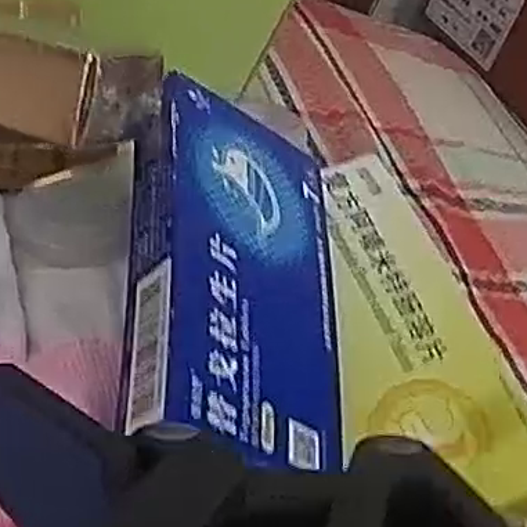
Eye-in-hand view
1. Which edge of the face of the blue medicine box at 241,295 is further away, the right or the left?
the right edge
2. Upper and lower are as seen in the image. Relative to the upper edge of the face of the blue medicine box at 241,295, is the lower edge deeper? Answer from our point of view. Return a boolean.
false
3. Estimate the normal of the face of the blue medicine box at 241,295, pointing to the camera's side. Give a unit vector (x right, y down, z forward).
x=0.69, y=-0.49, z=-0.53
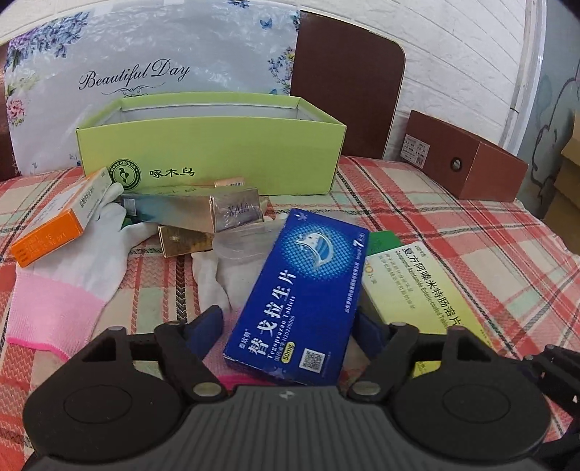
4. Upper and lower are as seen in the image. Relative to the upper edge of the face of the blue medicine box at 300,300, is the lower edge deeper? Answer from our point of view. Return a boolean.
false
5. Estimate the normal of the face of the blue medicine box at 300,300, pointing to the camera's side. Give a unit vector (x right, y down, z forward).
x=0.11, y=-0.64, z=-0.76
